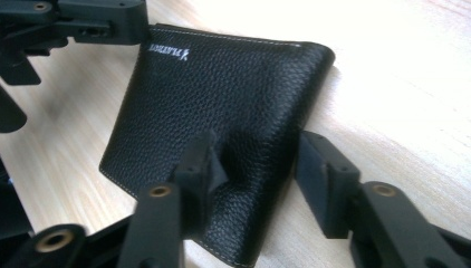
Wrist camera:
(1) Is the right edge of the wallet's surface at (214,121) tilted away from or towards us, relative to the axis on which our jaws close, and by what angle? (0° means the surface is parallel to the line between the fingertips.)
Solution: 27° towards us
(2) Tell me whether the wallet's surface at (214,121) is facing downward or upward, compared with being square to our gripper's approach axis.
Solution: upward
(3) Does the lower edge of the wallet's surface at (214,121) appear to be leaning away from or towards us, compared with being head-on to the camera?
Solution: towards us
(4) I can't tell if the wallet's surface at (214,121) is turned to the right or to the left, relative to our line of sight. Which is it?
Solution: to the left
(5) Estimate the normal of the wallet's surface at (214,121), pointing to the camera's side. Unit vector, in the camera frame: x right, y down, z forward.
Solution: x=-0.44, y=-0.12, z=-0.89
